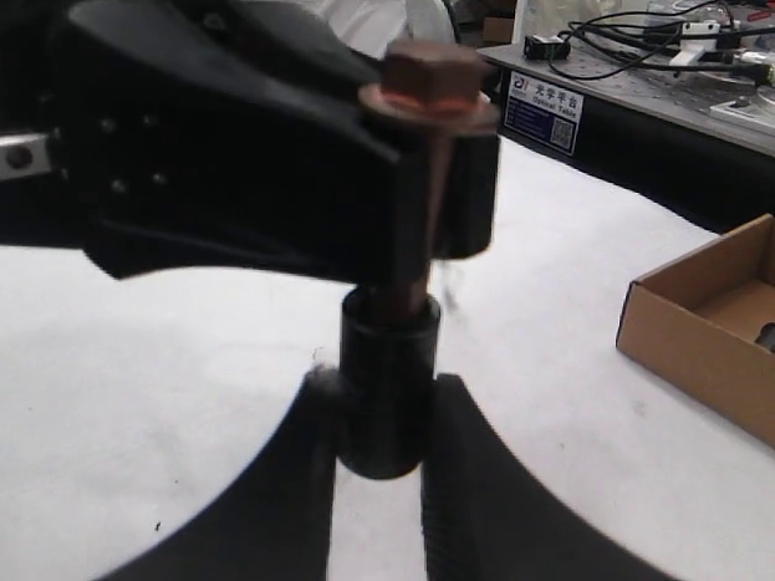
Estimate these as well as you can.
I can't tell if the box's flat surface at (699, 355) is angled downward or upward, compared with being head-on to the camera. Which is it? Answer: Down
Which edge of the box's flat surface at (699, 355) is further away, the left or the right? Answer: Left
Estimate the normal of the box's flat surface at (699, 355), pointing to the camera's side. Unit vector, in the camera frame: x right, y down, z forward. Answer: (-0.82, 0.30, -0.50)
